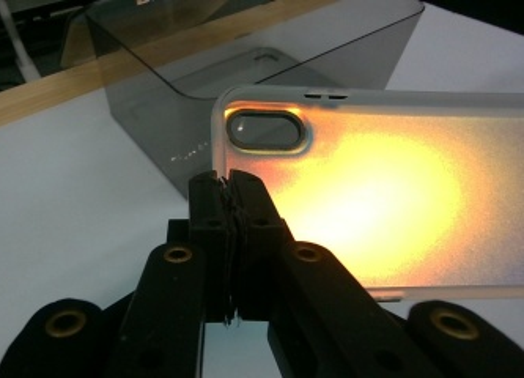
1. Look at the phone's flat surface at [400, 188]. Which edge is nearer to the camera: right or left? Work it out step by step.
Normal (right, down, forward): (0.21, -0.26, -0.94)
Result: the left edge
